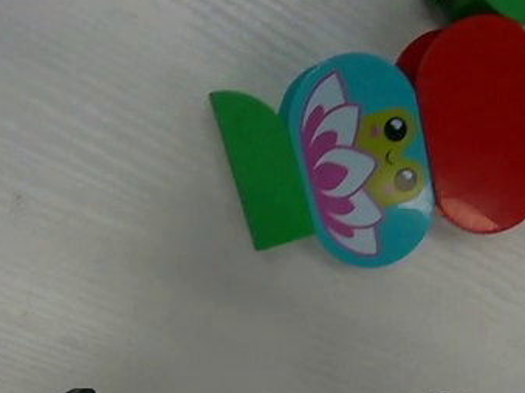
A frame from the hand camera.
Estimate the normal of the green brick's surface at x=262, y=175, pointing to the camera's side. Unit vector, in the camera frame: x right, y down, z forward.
(0.10, 0.11, -0.99)

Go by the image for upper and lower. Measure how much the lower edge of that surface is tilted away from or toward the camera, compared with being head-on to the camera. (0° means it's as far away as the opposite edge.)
Away from the camera by 5 degrees.

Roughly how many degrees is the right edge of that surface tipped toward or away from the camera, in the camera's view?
Away from the camera by 6 degrees.

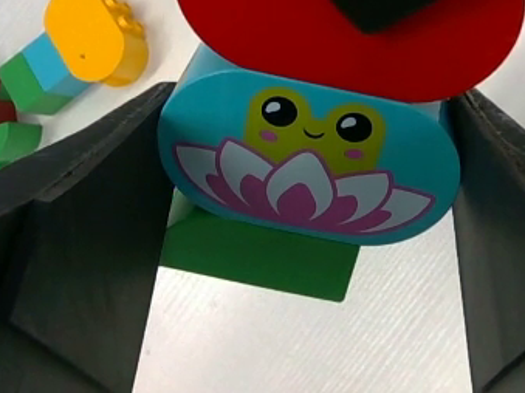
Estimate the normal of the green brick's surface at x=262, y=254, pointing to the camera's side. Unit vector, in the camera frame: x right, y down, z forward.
(-0.09, 0.36, -0.93)

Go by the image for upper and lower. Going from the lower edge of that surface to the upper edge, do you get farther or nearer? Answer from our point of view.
Nearer.

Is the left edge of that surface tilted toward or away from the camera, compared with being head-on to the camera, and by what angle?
Away from the camera by 5 degrees.

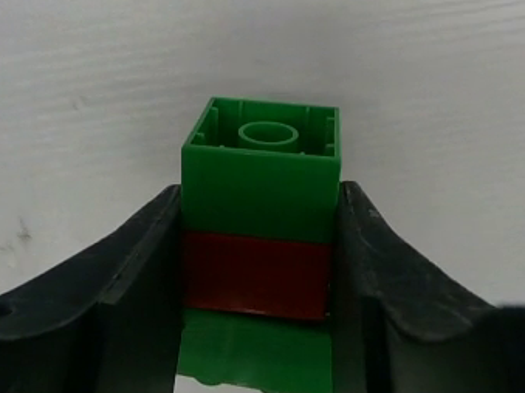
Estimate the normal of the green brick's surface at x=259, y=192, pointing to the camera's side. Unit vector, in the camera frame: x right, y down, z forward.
(-0.09, 0.44, -0.89)

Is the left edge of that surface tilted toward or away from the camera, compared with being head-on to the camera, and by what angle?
Away from the camera by 6 degrees.

